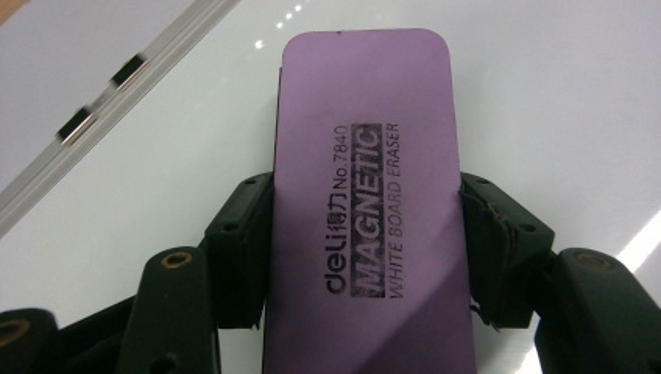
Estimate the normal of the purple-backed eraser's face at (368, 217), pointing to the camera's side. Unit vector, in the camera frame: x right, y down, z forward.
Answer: x=-0.06, y=-0.26, z=-0.96
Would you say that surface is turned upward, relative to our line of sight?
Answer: yes
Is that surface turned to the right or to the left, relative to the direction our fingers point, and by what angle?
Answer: to the left by 4 degrees
